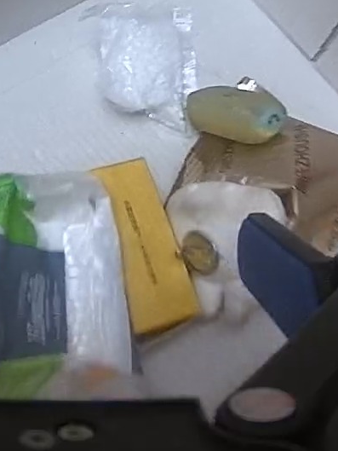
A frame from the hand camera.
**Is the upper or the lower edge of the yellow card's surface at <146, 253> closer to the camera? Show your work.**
Normal (right, down, forward): x=0.30, y=-0.30, z=-0.91
Result: the lower edge

